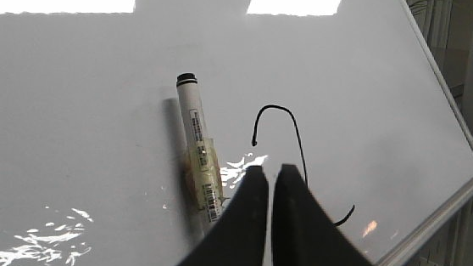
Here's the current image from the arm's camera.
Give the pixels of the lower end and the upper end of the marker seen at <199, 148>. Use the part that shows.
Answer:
<216, 227> and <183, 73>
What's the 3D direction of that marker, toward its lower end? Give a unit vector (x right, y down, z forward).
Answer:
(0.24, 0.95, -0.19)
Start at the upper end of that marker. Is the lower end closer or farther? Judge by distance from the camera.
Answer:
closer
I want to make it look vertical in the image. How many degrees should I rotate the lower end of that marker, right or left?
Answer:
turn it left by 12°
